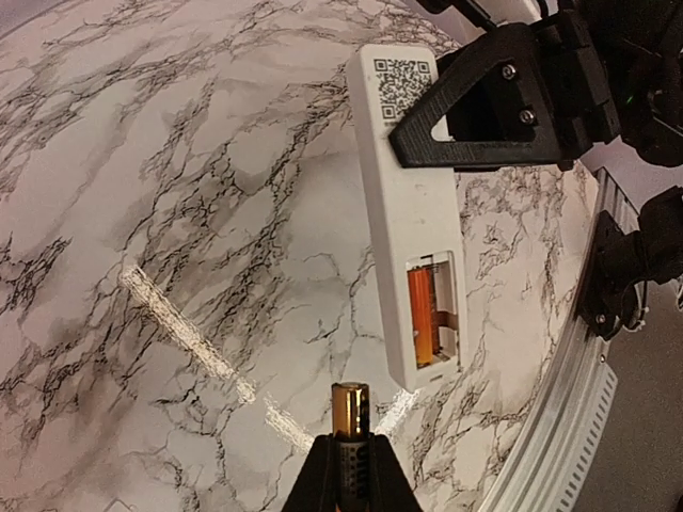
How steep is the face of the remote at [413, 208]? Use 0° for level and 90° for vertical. 28°
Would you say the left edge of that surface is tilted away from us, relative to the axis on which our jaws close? No
